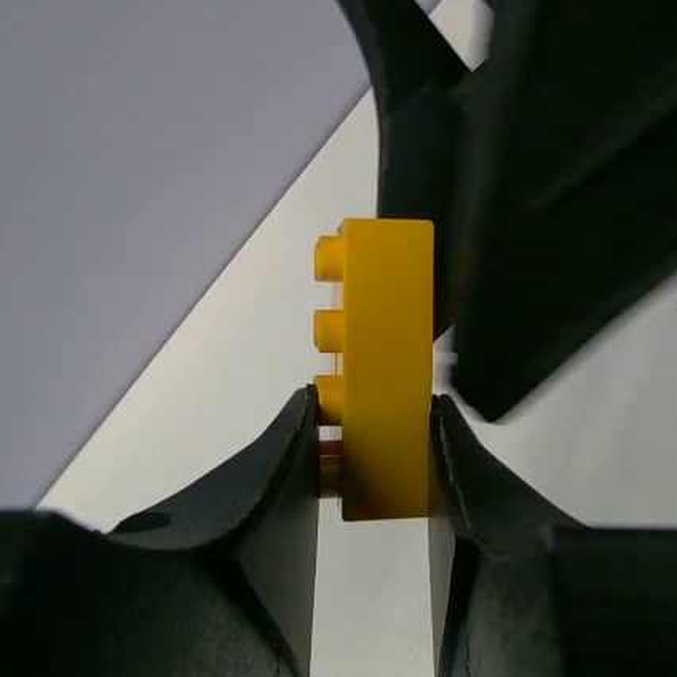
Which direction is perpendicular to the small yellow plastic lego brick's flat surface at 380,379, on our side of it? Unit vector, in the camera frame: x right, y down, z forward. x=0.05, y=0.01, z=-1.00
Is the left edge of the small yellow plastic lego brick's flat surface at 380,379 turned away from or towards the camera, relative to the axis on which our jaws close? towards
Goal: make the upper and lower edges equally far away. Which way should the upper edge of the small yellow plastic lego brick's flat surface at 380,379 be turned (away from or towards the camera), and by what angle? turn it away from the camera by 4 degrees
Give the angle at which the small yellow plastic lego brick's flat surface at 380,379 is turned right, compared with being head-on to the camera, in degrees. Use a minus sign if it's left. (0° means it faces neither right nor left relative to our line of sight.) 7
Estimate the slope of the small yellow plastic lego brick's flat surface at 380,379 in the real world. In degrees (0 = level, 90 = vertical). 35 degrees
